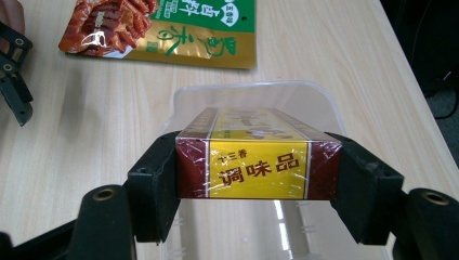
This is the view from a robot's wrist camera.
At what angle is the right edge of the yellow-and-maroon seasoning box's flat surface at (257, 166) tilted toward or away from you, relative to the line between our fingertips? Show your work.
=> Normal (right, down, forward): [0.01, 0.20, -0.98]
Line between the fingertips: [1.00, 0.01, 0.01]
Result: away by 1°
